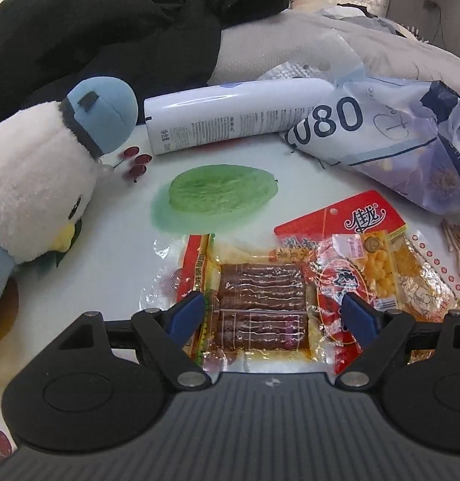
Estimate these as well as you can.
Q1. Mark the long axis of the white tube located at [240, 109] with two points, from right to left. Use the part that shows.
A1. [334, 96] and [147, 132]

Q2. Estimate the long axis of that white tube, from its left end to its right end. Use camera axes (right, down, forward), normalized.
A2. x=0.96, y=-0.28, z=0.06

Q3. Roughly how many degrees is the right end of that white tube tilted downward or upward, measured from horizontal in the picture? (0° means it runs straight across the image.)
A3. upward by 11 degrees

